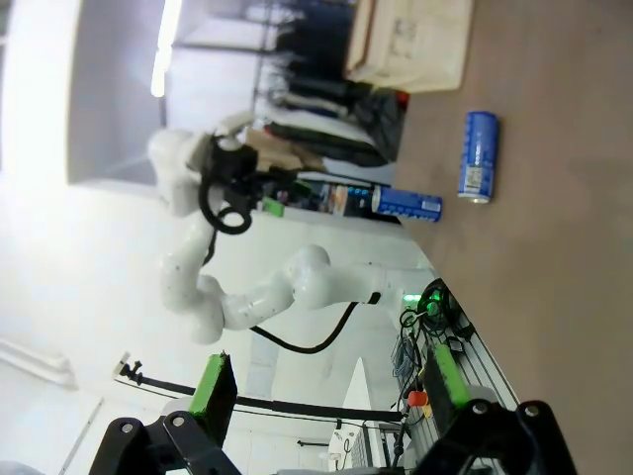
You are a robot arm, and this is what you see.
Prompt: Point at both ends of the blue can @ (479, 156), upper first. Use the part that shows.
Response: (484, 111) and (473, 202)

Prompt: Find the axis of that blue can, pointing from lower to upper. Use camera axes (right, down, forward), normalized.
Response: [0.17, -0.98, -0.04]

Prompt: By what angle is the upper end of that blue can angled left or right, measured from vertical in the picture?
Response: Right by 7°

